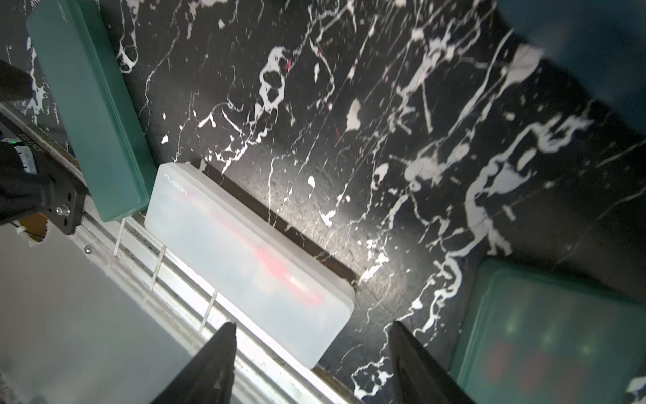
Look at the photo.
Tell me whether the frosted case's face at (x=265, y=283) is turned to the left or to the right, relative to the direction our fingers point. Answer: Left
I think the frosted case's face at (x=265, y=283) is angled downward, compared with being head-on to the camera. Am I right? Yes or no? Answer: Yes
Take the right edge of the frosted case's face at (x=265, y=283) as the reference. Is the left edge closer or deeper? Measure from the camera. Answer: Deeper
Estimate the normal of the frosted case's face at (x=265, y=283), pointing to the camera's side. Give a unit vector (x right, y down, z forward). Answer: (-0.29, 0.15, -0.95)
